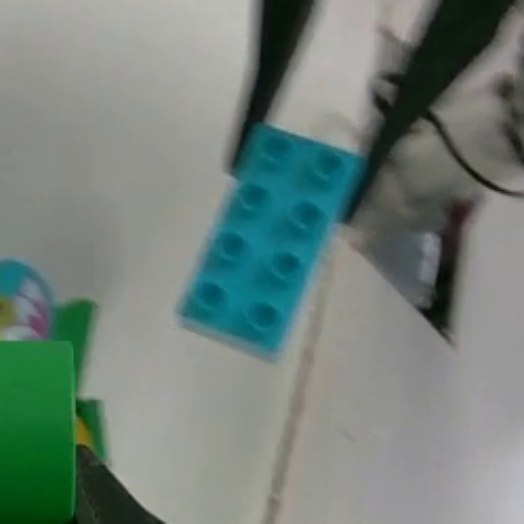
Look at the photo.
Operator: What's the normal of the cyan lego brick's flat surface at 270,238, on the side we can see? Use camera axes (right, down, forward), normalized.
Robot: [0.13, -0.27, -0.95]
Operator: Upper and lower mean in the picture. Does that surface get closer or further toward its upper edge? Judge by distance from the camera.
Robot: Further
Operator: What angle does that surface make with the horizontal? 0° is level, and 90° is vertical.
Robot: 43°
